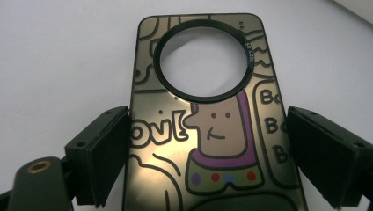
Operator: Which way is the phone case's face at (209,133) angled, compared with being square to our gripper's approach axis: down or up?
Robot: Up.
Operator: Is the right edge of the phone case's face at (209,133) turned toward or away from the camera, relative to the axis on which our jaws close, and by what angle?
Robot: Toward the camera by 2°.
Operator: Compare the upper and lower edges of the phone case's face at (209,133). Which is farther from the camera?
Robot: The upper edge.
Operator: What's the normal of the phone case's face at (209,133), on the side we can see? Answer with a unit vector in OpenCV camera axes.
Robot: x=-0.03, y=-0.33, z=-0.94
